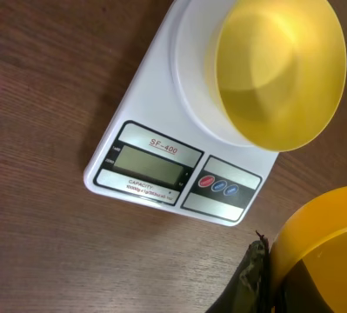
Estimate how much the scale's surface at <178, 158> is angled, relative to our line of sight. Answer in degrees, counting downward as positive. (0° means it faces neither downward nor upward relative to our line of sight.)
21

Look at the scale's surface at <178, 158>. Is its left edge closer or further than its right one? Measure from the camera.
Closer

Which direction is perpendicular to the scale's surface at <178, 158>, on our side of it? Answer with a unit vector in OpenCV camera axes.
(0.26, 0.34, -0.90)

